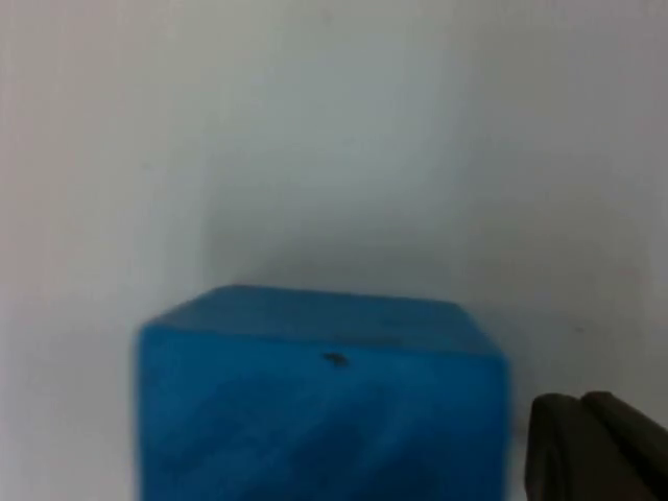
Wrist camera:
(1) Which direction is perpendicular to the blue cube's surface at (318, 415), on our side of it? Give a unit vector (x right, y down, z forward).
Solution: [-0.07, 0.03, -1.00]
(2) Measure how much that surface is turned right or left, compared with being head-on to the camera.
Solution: Left by 6 degrees.
